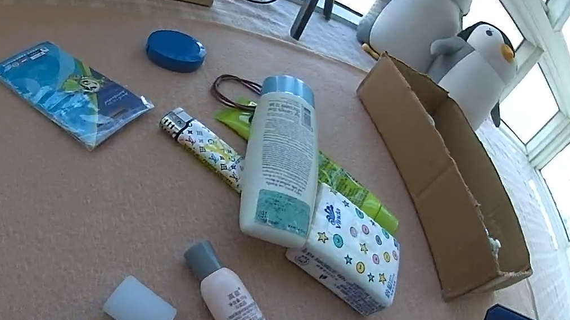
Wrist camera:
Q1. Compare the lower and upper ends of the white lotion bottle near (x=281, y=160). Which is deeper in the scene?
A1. Upper.

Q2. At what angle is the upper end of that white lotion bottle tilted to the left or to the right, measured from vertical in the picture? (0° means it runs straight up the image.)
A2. 5 deg right.

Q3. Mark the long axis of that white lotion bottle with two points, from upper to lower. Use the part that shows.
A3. (x=286, y=75) and (x=271, y=245)

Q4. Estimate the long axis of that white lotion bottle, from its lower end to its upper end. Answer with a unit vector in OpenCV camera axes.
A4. x=0.07, y=-0.73, z=0.68

